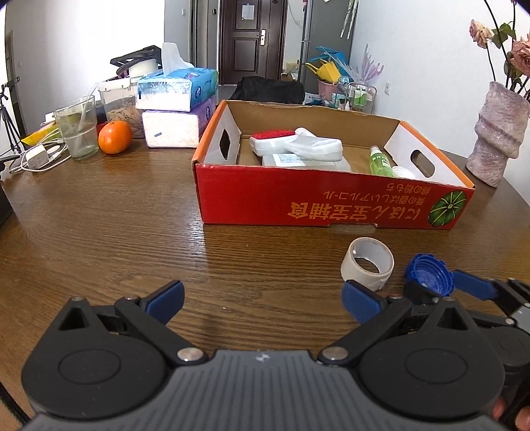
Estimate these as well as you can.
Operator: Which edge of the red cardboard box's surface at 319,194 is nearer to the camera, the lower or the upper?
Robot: upper
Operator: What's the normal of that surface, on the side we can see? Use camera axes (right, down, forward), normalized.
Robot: [0.03, 0.70, -0.72]
